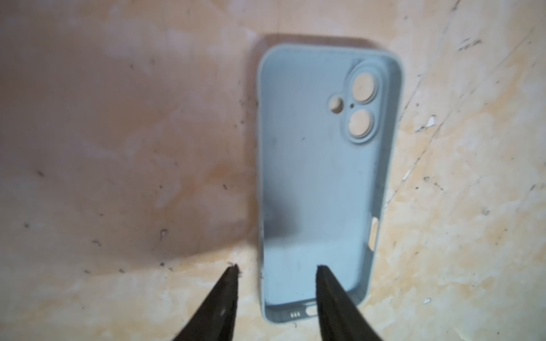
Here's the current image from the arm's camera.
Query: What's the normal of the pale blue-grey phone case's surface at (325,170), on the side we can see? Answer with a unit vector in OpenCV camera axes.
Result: (0.18, 0.28, -0.94)
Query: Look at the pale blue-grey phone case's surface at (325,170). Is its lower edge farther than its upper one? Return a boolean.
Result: true
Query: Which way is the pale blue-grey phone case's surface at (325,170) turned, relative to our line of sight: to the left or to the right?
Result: to the right
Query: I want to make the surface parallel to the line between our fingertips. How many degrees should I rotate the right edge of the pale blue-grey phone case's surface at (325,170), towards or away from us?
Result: turn it towards us by 11°
